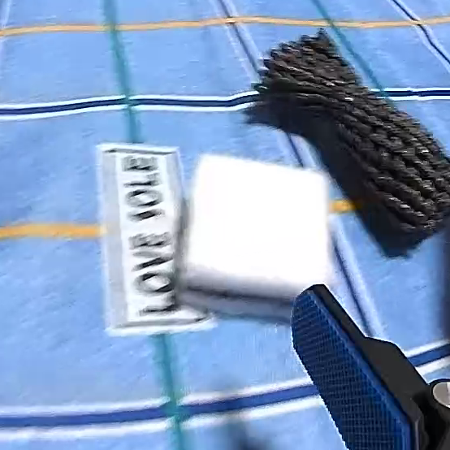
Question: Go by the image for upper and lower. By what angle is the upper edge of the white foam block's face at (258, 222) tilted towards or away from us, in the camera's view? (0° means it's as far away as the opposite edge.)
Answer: 34 degrees away from us.

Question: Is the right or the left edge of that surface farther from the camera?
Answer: The right edge.

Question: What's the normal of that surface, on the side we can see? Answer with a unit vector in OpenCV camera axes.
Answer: (0.12, -0.55, -0.83)

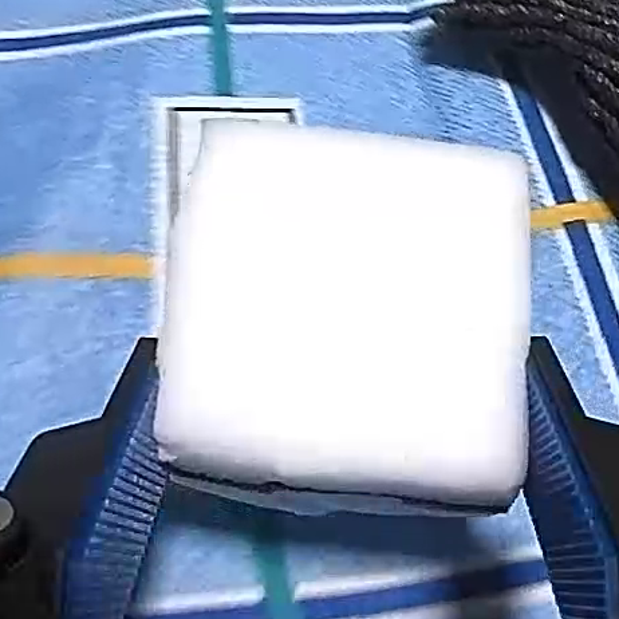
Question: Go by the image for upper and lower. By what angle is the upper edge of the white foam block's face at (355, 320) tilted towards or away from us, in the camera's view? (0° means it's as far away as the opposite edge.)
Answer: 22 degrees away from us.

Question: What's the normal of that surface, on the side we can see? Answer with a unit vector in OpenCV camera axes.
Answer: (-0.03, -0.38, -0.92)

